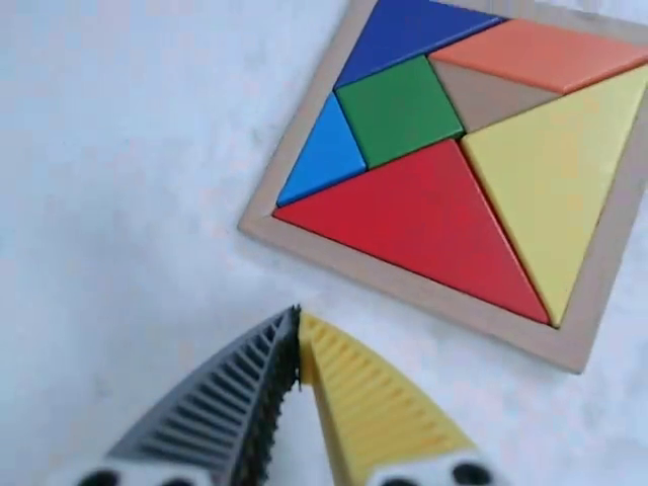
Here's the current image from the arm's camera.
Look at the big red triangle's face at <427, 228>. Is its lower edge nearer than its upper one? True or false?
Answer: True.
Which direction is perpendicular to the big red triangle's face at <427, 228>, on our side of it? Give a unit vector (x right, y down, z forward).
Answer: x=-0.17, y=-0.25, z=-0.95
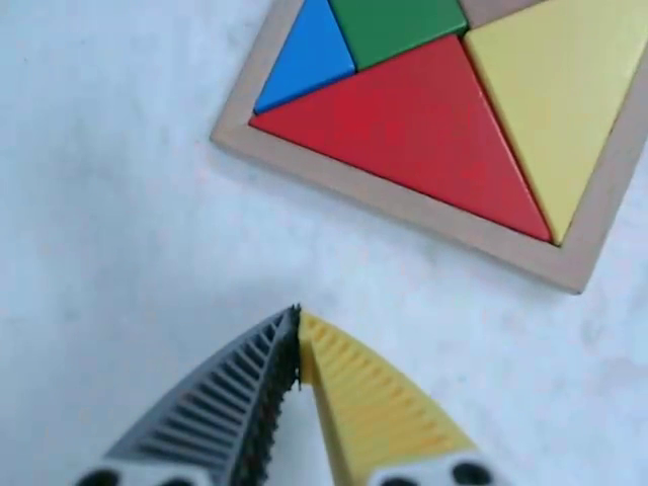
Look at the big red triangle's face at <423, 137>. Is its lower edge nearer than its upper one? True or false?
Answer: True.
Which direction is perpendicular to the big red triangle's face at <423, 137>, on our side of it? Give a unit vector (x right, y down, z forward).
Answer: x=-0.13, y=-0.15, z=-0.98
